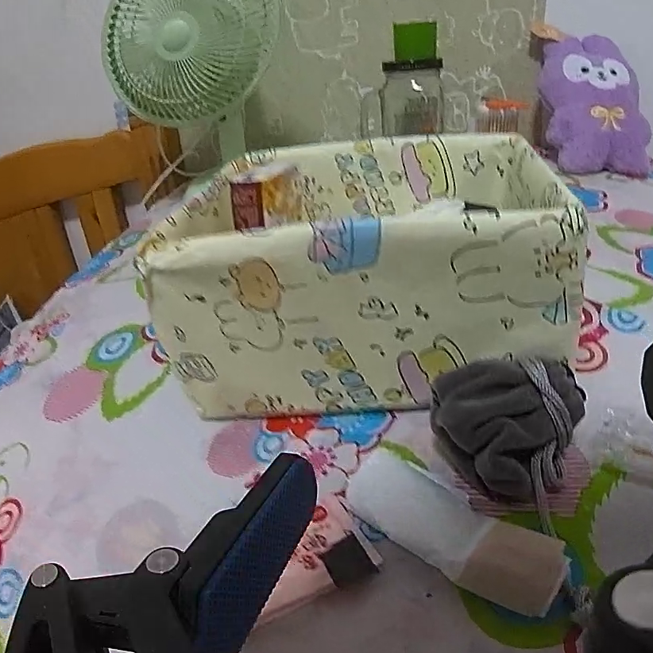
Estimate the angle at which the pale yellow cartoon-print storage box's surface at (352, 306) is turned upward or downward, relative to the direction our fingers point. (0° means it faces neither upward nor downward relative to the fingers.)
downward by 20°

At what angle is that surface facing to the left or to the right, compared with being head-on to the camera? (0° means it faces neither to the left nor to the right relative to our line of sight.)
to the left by 5°

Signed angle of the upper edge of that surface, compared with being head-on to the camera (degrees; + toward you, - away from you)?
33

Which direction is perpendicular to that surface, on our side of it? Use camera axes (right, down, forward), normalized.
(-0.11, 0.58, -0.81)

